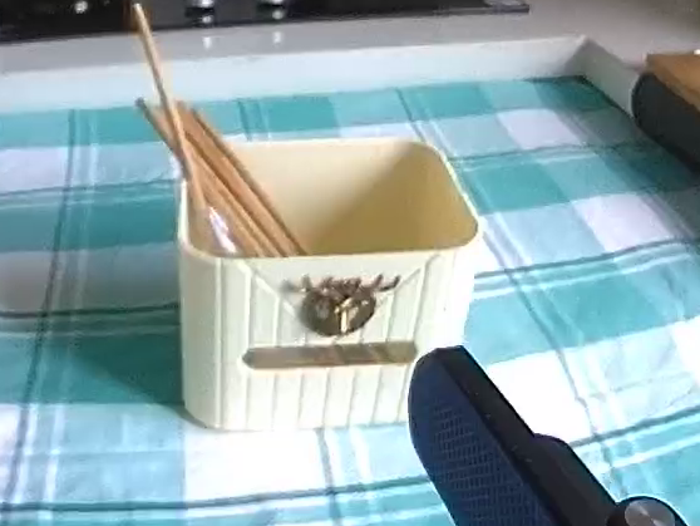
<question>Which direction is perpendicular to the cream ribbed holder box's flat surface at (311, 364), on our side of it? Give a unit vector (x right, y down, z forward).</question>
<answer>[0.16, 0.59, -0.79]</answer>
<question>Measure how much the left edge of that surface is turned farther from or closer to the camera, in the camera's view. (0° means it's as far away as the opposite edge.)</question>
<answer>8° closer</answer>
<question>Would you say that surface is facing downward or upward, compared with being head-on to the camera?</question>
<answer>down</answer>
